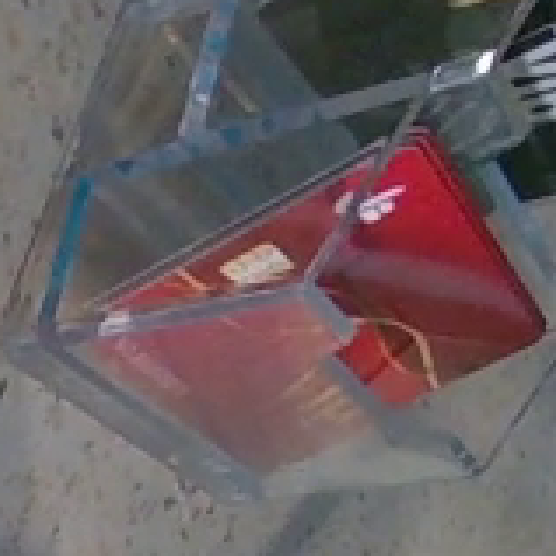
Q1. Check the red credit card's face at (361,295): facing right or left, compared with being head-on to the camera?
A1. Right.

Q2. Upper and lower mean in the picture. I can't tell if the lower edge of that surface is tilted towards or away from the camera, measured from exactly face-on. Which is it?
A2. Away.

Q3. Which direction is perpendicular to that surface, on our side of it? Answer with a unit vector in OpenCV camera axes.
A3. x=0.42, y=0.76, z=-0.49

